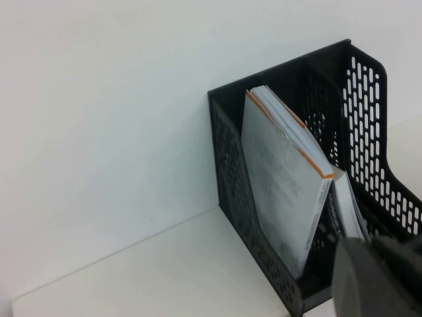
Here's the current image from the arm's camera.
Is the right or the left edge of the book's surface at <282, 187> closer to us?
the right edge

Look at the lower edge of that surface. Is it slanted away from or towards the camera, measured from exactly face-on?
away from the camera

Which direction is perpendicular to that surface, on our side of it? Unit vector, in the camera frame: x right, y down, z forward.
(-0.90, 0.31, -0.31)

